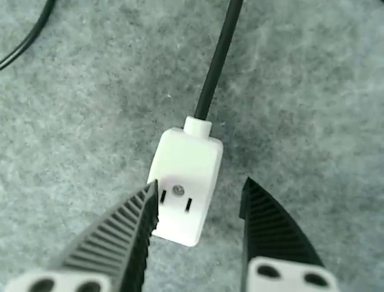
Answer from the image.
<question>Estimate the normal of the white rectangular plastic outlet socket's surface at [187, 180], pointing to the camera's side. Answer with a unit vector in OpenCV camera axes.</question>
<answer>[-0.14, 0.07, -0.99]</answer>
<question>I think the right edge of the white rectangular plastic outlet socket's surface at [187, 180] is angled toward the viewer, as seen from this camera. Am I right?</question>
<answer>Yes</answer>
